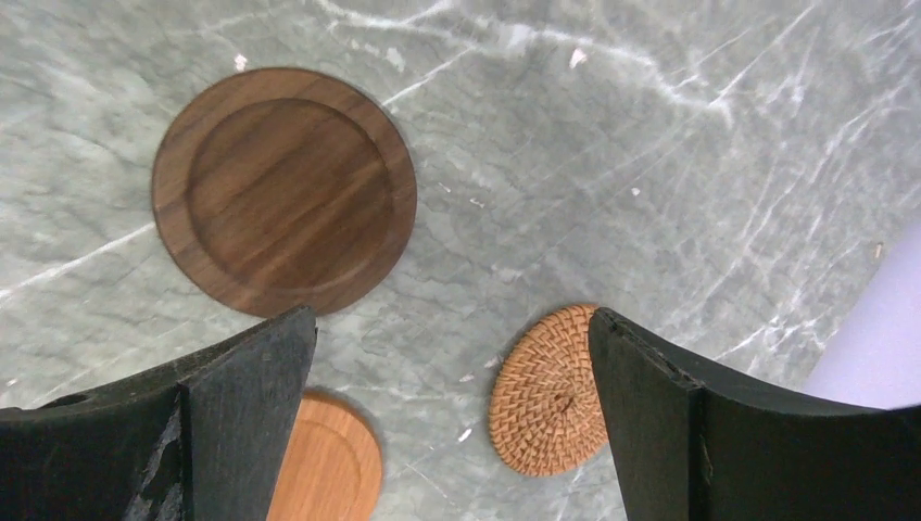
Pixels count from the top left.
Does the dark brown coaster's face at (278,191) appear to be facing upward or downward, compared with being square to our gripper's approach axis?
up

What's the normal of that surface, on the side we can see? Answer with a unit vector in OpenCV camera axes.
x=0.46, y=0.25, z=-0.85

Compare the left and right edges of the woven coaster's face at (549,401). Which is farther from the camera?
right

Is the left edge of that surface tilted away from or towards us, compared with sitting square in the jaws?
towards

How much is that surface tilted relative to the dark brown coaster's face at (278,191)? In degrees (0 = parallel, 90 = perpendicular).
3 degrees

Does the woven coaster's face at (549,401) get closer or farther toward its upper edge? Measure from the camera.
closer

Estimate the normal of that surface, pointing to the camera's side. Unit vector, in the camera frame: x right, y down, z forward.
x=0.42, y=0.23, z=-0.88

